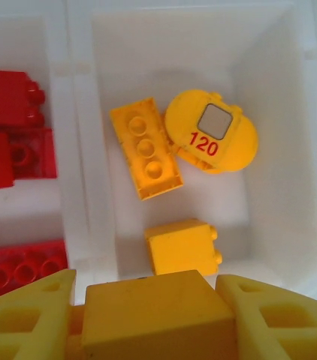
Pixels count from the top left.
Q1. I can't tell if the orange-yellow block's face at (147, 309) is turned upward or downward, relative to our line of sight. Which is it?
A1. up

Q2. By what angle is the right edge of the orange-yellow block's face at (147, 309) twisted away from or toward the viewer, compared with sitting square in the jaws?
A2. 1 degree toward

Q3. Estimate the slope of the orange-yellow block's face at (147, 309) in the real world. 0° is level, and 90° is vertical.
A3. 76 degrees

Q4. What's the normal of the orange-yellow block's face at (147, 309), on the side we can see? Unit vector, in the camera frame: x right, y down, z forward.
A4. x=-0.03, y=-0.98, z=-0.21

